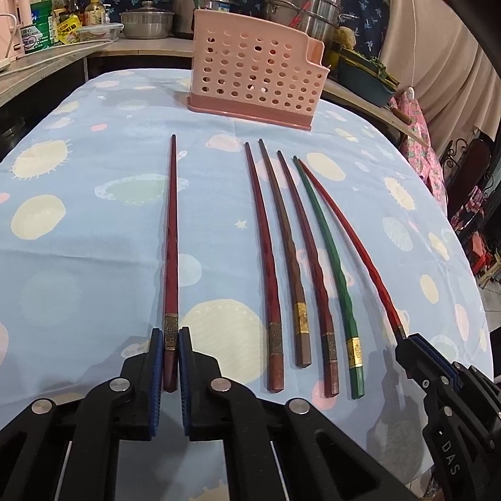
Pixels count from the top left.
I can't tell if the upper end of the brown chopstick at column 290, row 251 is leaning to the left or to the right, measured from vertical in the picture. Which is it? left
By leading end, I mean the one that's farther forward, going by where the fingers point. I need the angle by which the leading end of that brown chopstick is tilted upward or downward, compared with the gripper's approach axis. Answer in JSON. {"direction": "up", "degrees": 42}
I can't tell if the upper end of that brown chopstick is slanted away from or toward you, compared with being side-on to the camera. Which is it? away
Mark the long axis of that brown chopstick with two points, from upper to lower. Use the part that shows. column 260, row 139 and column 303, row 367
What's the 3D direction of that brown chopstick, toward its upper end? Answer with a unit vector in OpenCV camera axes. x=-0.07, y=-0.80, z=0.60
